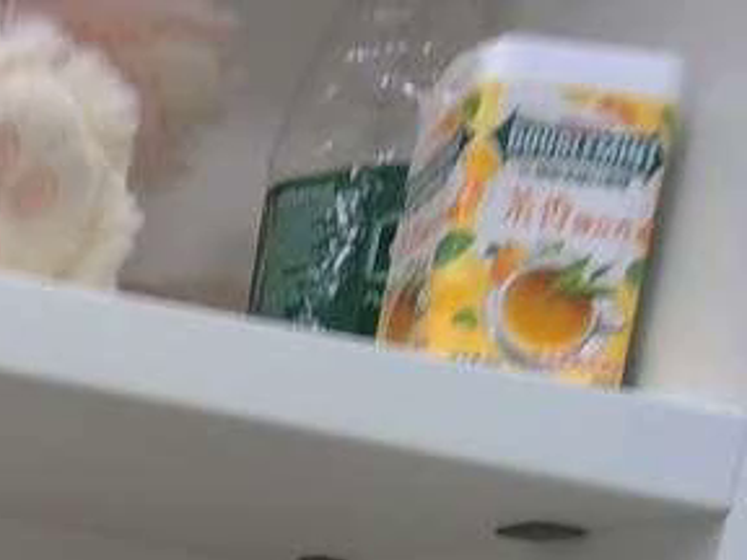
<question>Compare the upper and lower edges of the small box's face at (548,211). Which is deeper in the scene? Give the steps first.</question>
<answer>Normal (right, down, forward): x=0.28, y=-0.30, z=-0.91
Result: Upper.</answer>
